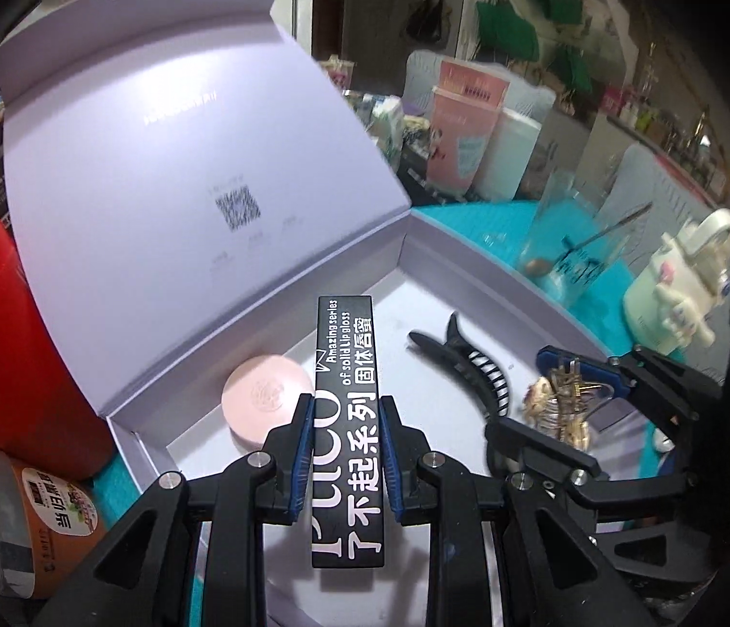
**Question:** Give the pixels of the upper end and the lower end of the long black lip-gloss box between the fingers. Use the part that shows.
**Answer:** (344, 295) and (348, 569)

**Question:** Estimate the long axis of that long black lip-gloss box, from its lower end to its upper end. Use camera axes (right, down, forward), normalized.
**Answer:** (-0.05, -0.78, 0.62)

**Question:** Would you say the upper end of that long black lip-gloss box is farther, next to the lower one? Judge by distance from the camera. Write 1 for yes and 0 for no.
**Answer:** 1

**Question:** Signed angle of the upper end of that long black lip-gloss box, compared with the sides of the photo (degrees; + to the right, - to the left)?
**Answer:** -1

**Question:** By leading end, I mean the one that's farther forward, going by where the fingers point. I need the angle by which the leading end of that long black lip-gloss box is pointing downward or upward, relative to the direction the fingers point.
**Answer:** Up by 38°.

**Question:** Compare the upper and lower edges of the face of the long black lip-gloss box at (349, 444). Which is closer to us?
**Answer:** Lower.

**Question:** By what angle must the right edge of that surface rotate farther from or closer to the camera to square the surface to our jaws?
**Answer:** Turn it farther from the camera by 2°.

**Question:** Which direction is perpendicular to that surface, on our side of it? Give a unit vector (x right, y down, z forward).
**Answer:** (0.03, -0.62, -0.78)

